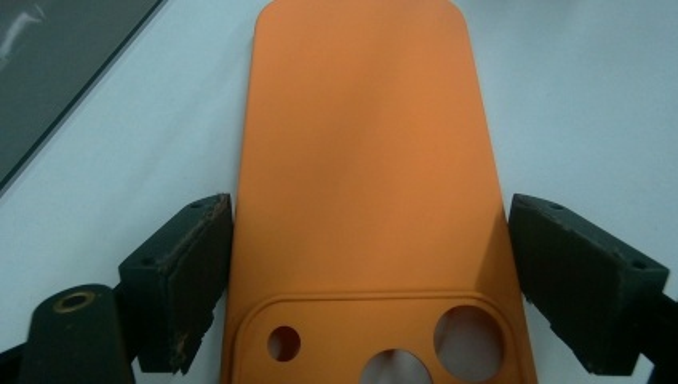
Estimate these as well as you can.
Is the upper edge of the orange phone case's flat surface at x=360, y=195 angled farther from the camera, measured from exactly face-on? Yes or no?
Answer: yes
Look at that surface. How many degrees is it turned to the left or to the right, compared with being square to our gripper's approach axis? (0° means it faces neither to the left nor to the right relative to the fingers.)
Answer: 1 degree left
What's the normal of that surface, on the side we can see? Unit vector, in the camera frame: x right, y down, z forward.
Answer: x=-0.01, y=-0.39, z=-0.92
